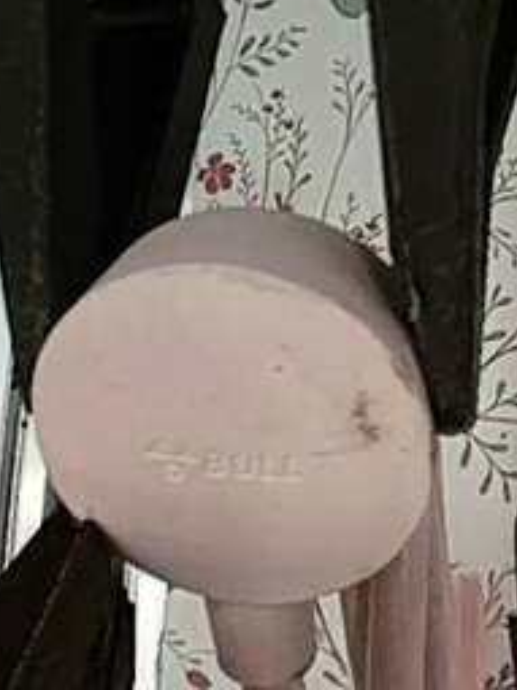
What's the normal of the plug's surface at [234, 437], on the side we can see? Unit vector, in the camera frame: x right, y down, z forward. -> (-0.23, 0.43, -0.87)
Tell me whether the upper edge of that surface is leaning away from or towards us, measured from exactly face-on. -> towards us
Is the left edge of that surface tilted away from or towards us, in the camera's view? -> away from us
